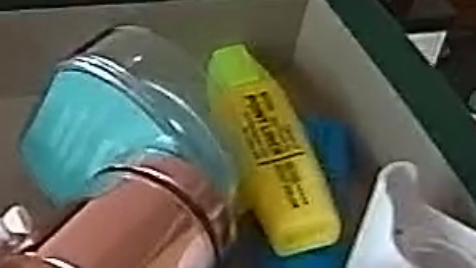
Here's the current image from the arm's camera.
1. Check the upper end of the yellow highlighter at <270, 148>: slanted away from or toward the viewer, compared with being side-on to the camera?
Away from the viewer
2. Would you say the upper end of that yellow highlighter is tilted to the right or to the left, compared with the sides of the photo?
To the left
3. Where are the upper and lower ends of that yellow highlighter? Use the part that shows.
<224, 46> and <314, 252>
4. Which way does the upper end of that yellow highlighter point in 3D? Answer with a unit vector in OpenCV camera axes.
(-0.24, -0.57, 0.78)
